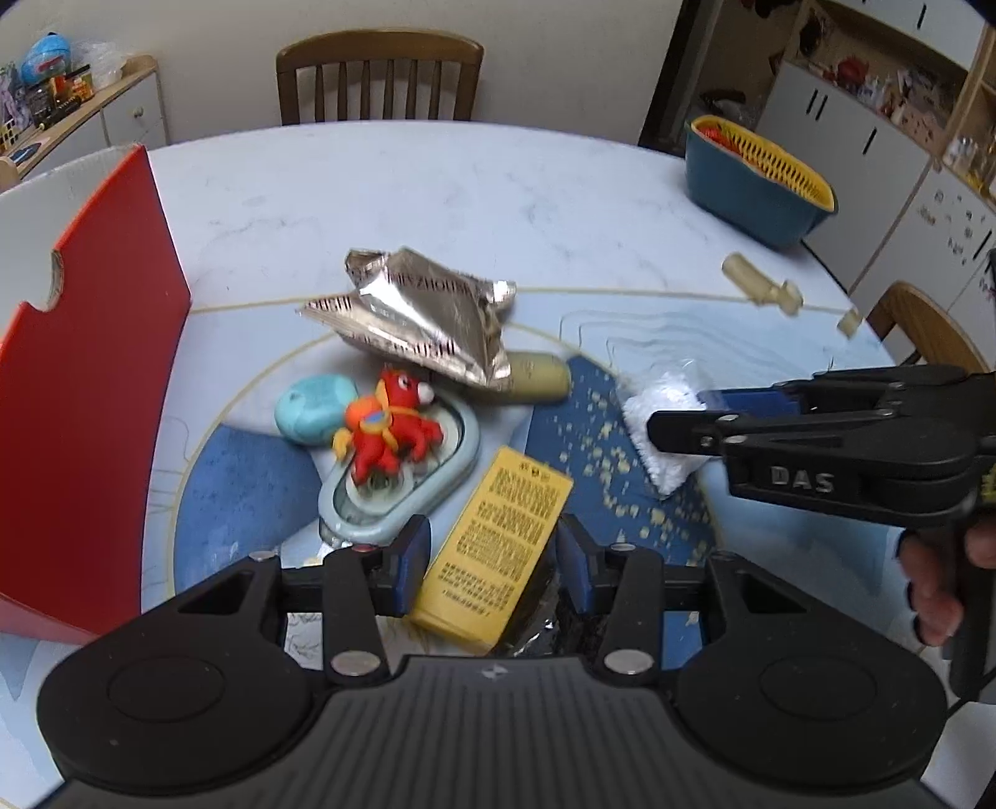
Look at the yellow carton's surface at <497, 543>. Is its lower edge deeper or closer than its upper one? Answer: Closer
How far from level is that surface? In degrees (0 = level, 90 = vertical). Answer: 5 degrees
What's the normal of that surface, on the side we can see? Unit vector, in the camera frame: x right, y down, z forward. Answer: [0.14, -0.65, -0.75]
